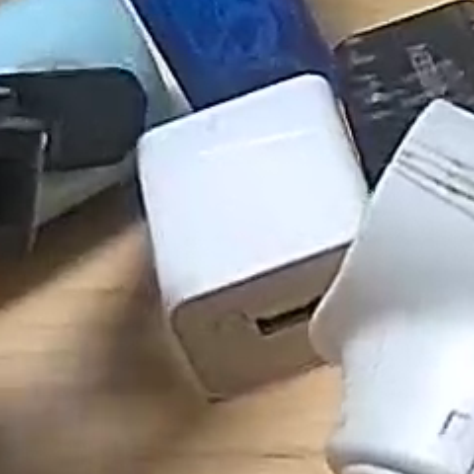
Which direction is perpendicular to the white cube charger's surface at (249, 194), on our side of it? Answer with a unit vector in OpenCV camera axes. (-0.28, -0.68, -0.67)
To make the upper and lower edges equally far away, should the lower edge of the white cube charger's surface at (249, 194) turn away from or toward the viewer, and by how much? Turn it 47° away from the viewer.
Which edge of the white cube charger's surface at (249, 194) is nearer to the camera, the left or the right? The right edge.
